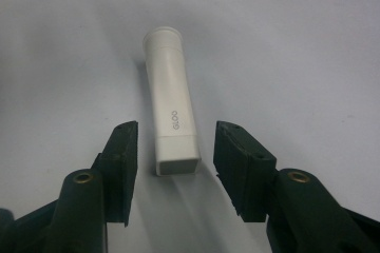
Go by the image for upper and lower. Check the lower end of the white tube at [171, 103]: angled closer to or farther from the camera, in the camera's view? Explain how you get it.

Ends: lower [182, 174]; upper [159, 27]
Axis, upper to lower (right, down, forward): x=0.16, y=0.87, z=-0.47
Result: closer

